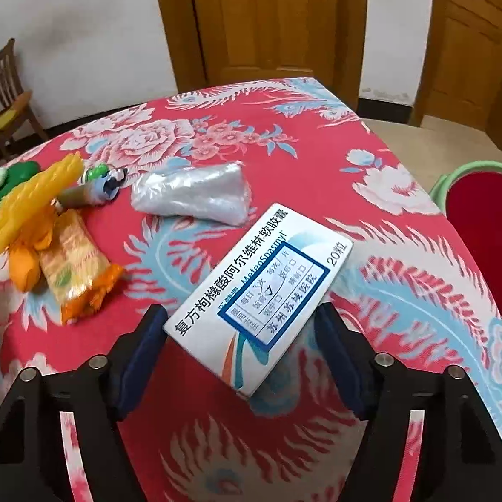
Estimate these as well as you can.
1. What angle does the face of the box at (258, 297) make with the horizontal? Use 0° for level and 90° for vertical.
1°
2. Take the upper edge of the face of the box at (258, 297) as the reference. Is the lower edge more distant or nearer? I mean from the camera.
nearer
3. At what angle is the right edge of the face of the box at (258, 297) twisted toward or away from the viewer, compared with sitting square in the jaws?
toward by 5°
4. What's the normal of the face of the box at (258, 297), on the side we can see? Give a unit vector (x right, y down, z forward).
[-0.06, -0.55, -0.83]
